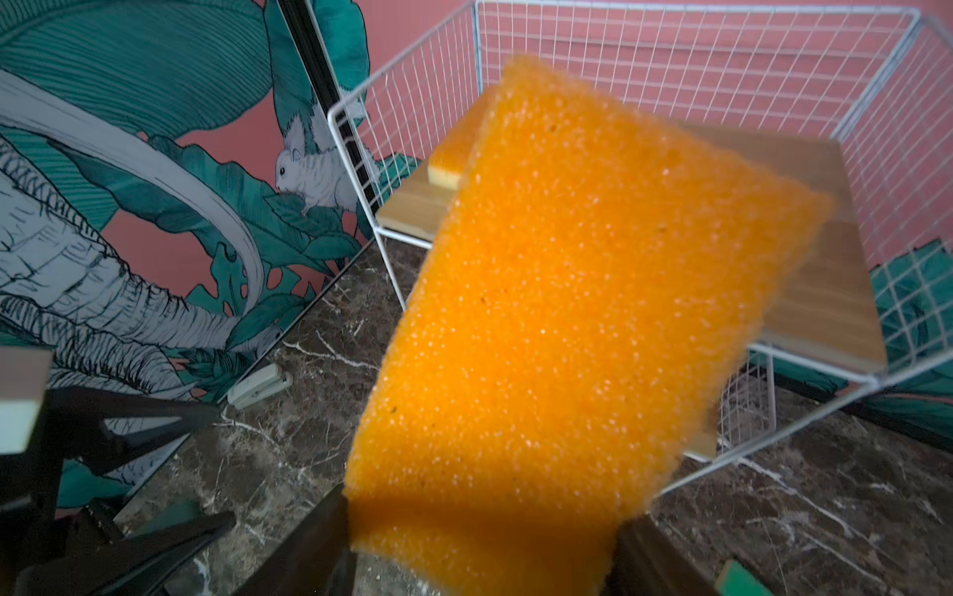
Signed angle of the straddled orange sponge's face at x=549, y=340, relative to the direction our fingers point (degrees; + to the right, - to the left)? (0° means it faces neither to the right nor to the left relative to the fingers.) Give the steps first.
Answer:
Normal (right, down, forward): x=-0.14, y=0.05, z=-0.99
Fingers: x=-0.02, y=-0.42, z=0.91
Result: -10
